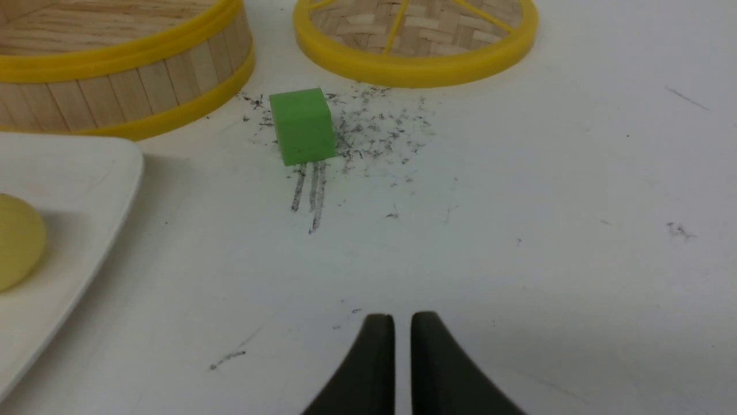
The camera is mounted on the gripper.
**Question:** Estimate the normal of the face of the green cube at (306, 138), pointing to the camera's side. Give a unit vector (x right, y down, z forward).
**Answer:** x=0.26, y=0.64, z=-0.73

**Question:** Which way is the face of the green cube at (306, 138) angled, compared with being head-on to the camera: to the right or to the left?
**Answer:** Right

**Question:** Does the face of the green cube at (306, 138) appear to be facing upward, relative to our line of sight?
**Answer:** Nope

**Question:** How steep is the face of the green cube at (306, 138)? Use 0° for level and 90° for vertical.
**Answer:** 89 deg

